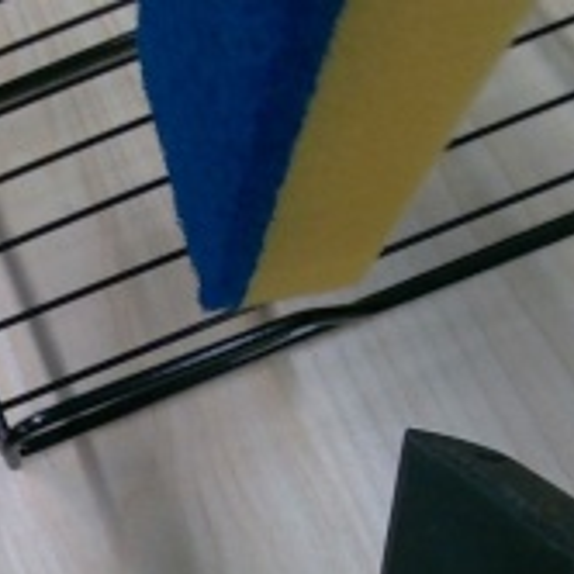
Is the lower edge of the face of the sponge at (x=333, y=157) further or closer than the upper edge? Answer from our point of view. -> Further
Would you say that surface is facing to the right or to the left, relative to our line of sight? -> Right
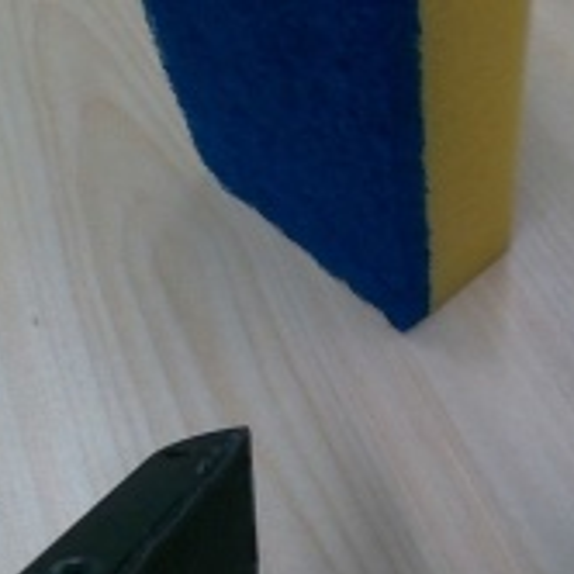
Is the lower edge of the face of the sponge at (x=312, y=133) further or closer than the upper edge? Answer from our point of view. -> Further
